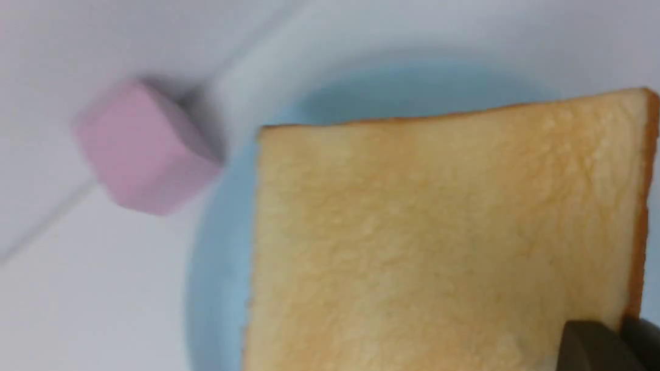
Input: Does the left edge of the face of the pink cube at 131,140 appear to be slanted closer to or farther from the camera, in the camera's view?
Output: Farther.
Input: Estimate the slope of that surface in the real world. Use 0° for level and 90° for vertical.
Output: 5 deg.
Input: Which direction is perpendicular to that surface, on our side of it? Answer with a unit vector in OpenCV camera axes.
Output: (-0.31, -0.05, -0.95)
